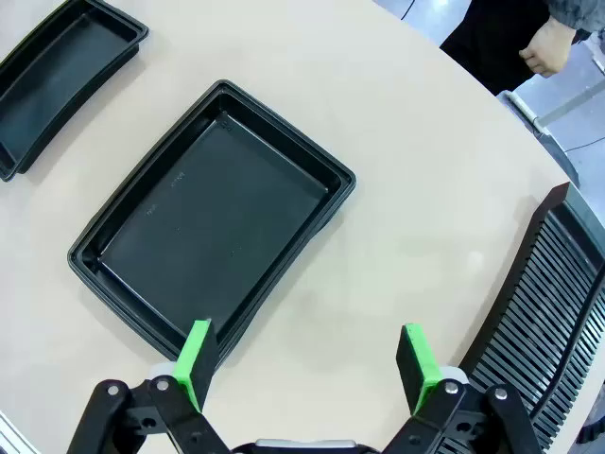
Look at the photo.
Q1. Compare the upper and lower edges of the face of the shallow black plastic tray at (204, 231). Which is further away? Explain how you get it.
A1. Normal (right, down, forward): (0.16, -0.18, -0.97)
Result: Upper.

